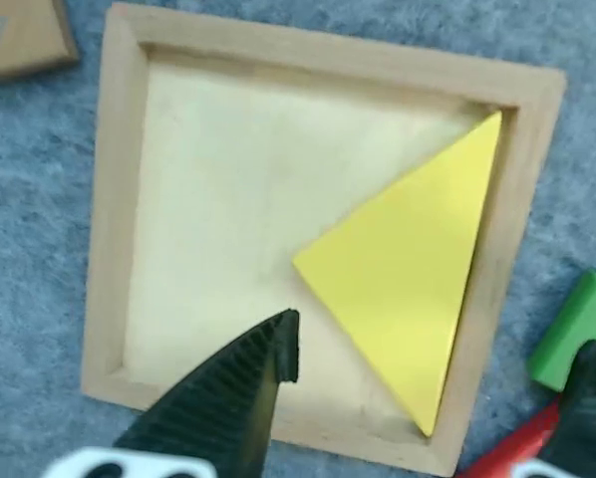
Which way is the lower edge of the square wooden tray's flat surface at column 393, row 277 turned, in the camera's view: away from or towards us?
Away.

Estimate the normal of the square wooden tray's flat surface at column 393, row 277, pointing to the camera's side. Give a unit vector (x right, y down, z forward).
(-0.25, 0.13, -0.96)

